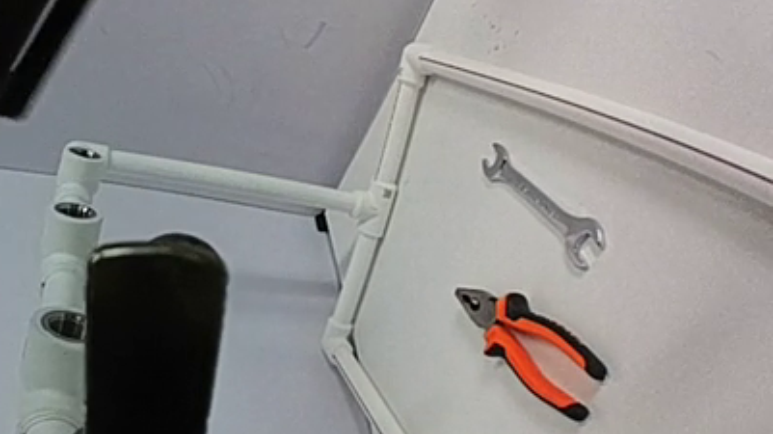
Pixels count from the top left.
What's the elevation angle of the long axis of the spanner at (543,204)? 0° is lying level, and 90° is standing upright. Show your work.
Ends: left (485,156); right (600,253)
Axis, right to left (right, down, forward): [-0.36, -0.44, 0.82]
Up: [-0.87, -0.15, -0.47]
Result: 0 degrees
